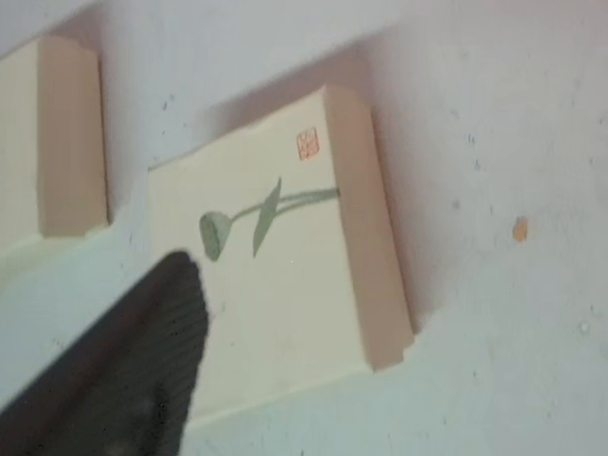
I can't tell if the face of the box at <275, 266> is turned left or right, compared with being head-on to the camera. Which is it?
left
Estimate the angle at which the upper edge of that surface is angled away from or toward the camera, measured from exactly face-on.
1 degree away
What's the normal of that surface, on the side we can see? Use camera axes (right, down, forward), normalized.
x=-0.60, y=-0.05, z=-0.80
